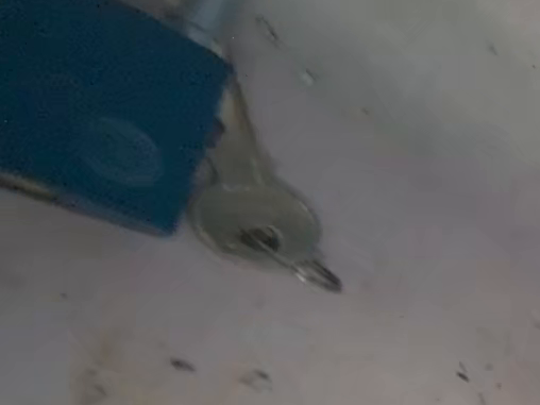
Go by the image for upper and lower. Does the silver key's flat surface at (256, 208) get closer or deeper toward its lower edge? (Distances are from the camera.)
Closer.

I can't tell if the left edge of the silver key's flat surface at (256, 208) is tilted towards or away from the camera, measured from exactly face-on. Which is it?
Towards.

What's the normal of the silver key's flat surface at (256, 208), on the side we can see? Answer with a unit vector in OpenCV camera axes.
(0.31, -0.15, -0.94)

